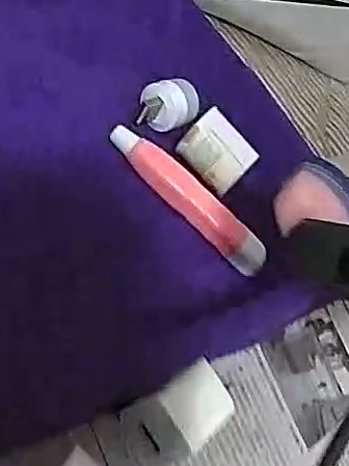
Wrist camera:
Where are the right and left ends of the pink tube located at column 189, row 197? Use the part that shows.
column 261, row 268 and column 113, row 130
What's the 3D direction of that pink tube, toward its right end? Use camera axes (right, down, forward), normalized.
(0.74, 0.66, 0.09)
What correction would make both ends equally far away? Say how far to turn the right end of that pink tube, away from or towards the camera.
turn it 4° towards the camera
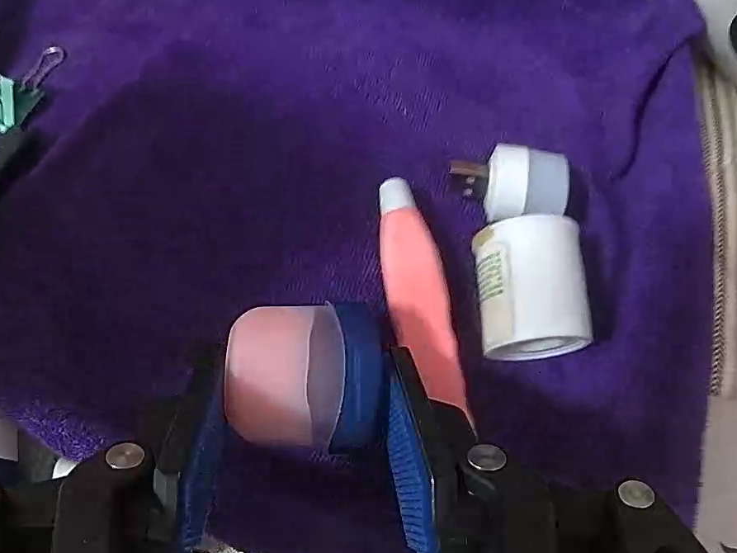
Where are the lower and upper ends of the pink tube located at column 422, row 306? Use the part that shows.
column 457, row 431 and column 383, row 181
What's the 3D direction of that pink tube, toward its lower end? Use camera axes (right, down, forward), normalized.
(0.25, 0.90, -0.36)
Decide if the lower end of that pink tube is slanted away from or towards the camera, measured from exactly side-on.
towards
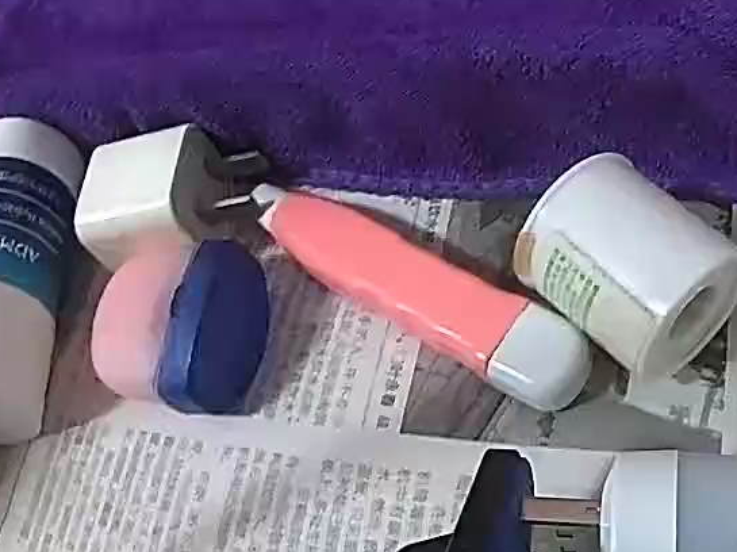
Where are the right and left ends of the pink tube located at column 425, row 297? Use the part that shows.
column 585, row 386 and column 268, row 204
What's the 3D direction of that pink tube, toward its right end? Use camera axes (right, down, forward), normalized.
(0.70, 0.41, -0.59)
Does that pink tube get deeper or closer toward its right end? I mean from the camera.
closer
